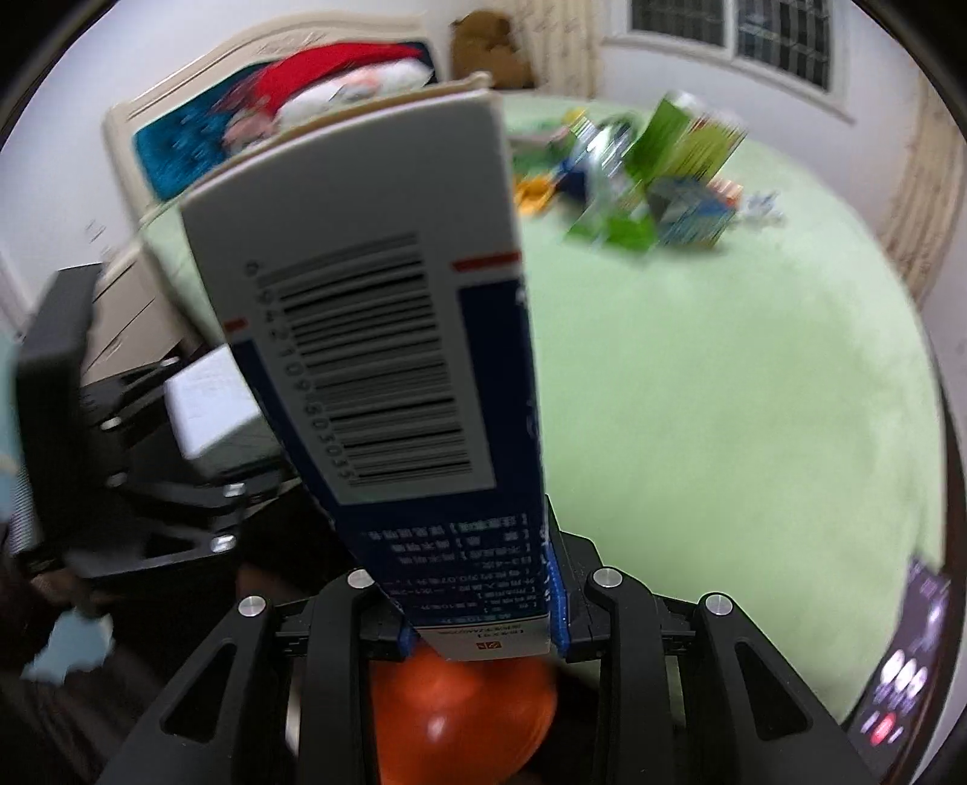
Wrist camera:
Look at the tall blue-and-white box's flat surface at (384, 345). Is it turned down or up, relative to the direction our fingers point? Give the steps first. Normal (right, down, forward): [0.06, 0.54, -0.84]
Fingers: [0.00, -0.19, 0.98]
Result: Down
